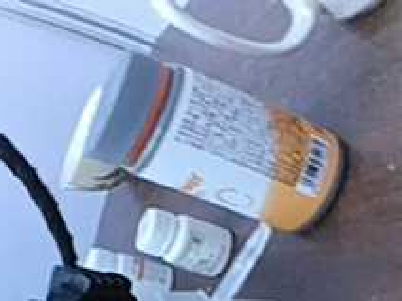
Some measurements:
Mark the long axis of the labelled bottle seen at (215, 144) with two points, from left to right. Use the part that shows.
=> (93, 92) and (334, 204)
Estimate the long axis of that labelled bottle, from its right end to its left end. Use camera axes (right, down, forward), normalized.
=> [-0.87, -0.41, -0.28]
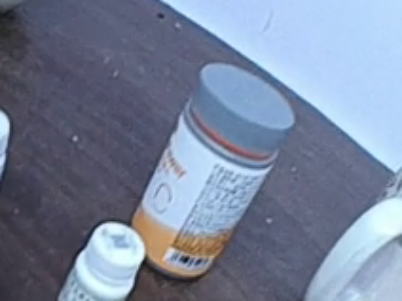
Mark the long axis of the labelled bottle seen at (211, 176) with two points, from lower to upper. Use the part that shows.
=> (160, 271) and (257, 78)
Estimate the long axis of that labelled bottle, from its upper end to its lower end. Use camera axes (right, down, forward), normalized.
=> [-0.41, 0.79, 0.46]
